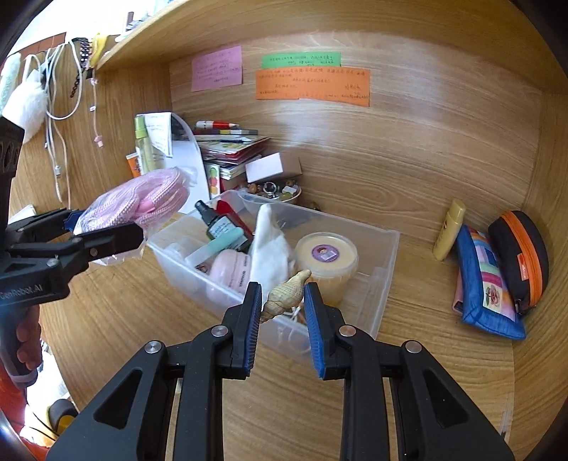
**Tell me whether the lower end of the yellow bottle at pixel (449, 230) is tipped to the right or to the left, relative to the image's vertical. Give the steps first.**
Ends: lower (436, 259); upper (460, 200)
Result: Left

